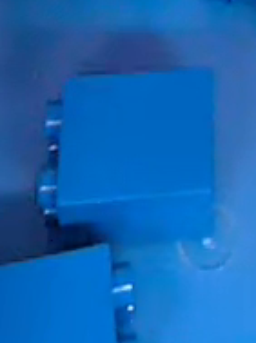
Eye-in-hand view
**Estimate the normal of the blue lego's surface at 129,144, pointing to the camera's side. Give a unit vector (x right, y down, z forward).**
x=-0.07, y=-0.31, z=-0.95

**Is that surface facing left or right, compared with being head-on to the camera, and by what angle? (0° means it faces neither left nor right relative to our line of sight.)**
left by 4°

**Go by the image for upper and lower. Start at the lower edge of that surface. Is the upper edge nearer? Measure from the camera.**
nope

